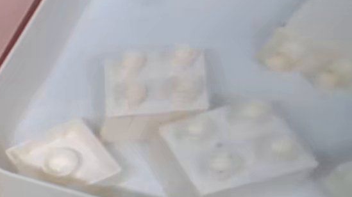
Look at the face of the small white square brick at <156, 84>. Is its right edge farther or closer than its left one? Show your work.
Normal (right, down, forward): x=0.20, y=-0.60, z=-0.78
Result: Farther.

